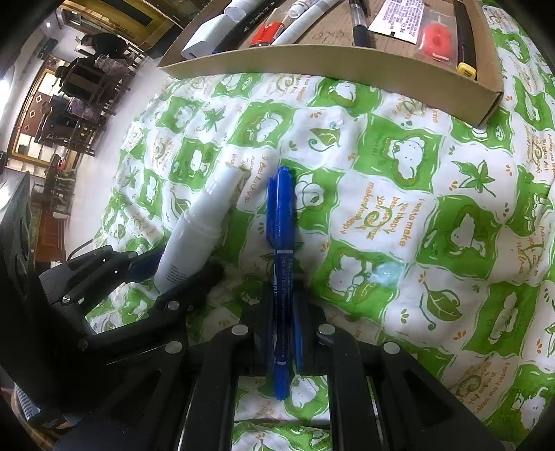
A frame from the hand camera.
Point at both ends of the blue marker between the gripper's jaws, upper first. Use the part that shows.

(x=280, y=166) and (x=282, y=399)

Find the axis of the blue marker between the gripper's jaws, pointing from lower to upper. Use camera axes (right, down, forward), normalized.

(-0.01, -0.98, 0.19)

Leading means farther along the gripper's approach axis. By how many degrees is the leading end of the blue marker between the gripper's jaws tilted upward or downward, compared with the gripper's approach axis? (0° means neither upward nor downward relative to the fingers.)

up by 67 degrees

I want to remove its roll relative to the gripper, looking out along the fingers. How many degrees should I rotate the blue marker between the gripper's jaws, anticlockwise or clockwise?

turn it clockwise by 1 degree

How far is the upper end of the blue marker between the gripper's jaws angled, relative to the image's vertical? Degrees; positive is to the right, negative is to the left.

-1

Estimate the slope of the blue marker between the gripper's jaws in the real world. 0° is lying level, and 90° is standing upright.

3 degrees

